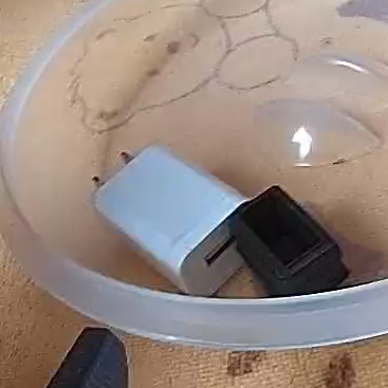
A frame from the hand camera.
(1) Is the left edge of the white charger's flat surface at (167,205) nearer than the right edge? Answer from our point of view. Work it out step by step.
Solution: Normal (right, down, forward): [-0.31, -0.62, -0.72]
Result: no
